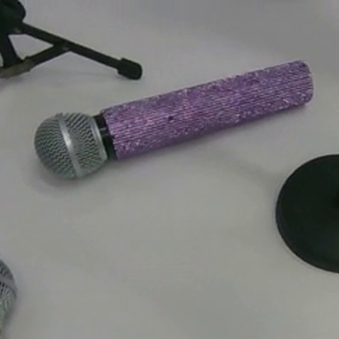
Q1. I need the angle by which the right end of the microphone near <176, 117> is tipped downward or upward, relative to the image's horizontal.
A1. 16 degrees up

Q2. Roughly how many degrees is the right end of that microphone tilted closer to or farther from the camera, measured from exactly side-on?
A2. 14 degrees farther

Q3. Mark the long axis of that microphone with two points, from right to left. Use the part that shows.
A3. <311, 79> and <38, 156>

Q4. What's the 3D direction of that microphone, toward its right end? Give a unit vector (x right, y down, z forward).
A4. [0.94, -0.30, 0.18]

